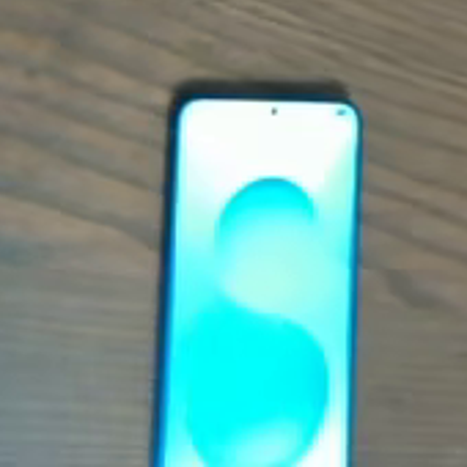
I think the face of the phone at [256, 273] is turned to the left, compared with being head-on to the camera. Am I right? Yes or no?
no
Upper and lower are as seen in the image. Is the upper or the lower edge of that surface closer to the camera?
the upper edge
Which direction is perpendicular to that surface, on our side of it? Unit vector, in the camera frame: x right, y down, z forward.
x=0.43, y=0.18, z=-0.88
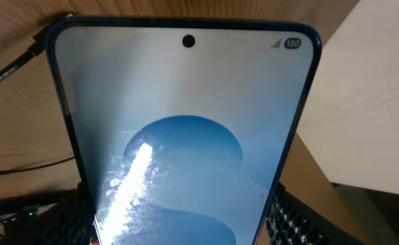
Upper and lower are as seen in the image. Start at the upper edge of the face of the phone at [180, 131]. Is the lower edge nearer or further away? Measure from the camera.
further away
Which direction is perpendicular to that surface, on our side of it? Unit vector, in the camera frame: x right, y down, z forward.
x=0.08, y=0.45, z=-0.89
